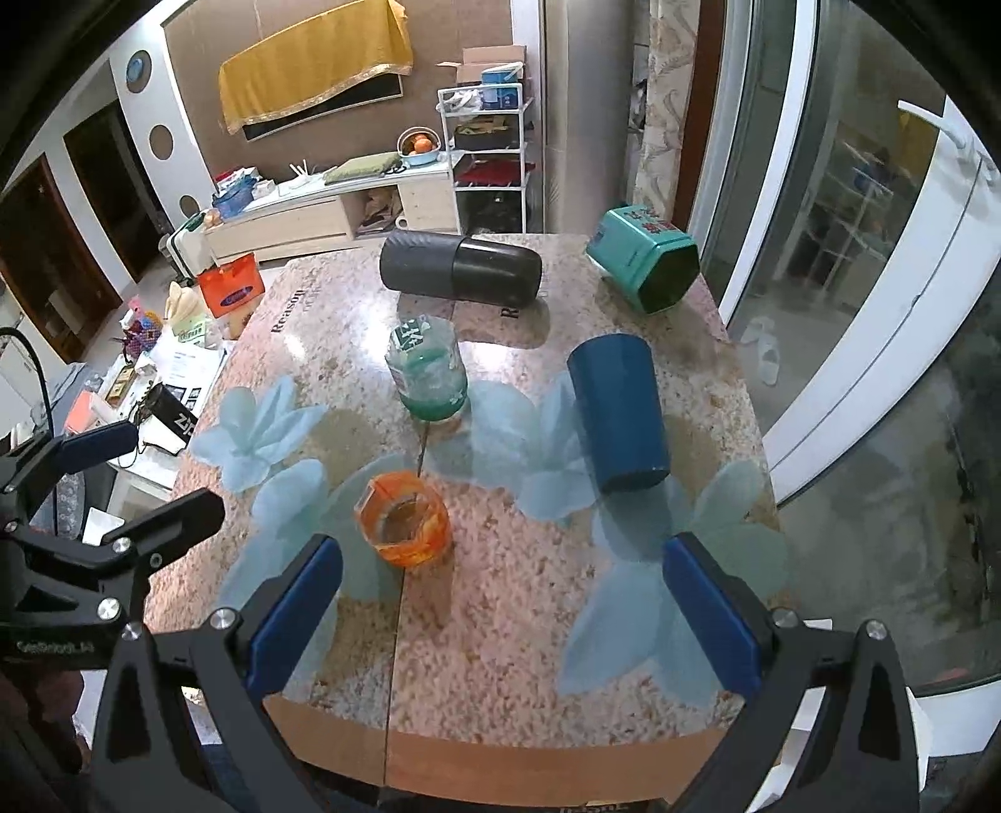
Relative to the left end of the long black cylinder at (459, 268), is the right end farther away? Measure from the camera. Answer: no
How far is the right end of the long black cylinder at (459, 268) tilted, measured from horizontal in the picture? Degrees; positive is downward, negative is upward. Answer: 11
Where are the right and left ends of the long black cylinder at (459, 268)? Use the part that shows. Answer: (540, 286) and (379, 255)
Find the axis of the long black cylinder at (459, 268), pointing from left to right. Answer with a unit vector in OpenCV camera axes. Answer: (0.96, 0.27, -0.11)
